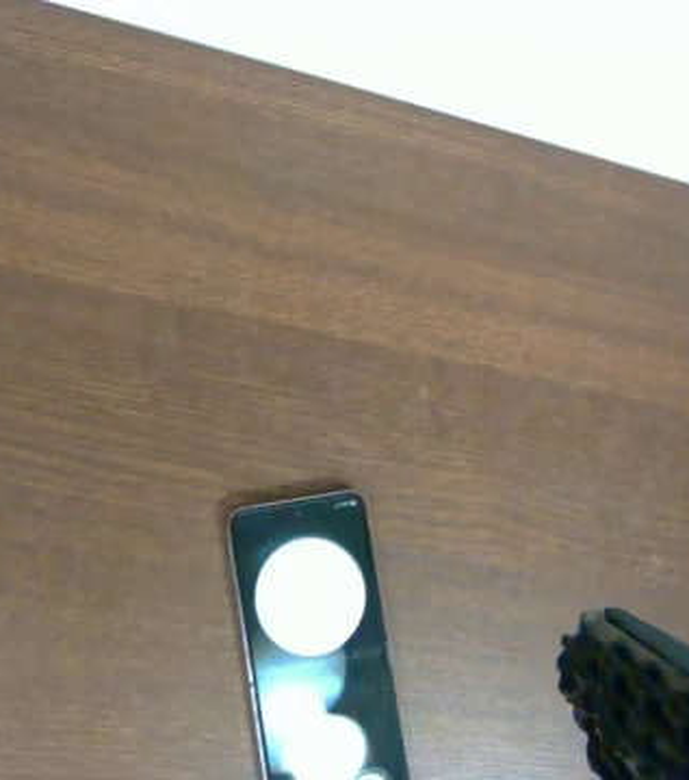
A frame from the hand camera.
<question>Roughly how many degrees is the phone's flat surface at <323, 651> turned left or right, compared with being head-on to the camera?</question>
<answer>17° right</answer>
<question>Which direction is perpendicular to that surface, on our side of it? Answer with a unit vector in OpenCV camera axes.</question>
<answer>x=0.32, y=-0.14, z=-0.94</answer>
